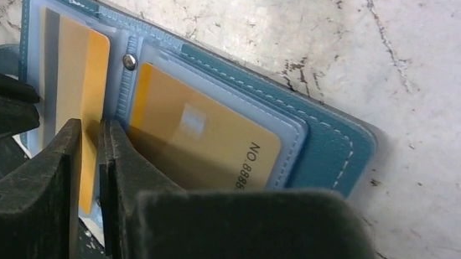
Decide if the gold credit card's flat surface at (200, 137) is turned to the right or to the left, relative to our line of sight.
To the left
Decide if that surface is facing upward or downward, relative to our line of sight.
Downward
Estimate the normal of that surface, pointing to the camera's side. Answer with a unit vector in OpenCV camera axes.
(-0.50, 0.27, -0.82)
